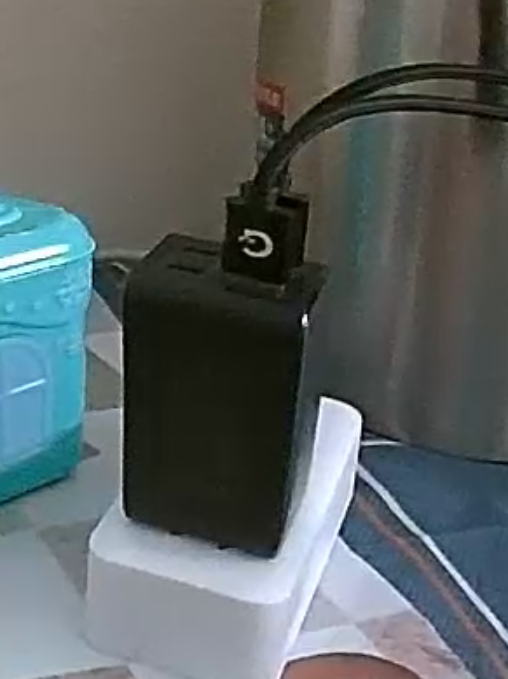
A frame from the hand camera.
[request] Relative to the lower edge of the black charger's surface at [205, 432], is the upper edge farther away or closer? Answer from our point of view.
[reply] closer
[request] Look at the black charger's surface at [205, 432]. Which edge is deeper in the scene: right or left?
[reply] left
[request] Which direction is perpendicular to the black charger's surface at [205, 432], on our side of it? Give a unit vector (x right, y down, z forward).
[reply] [-0.18, 0.40, -0.90]
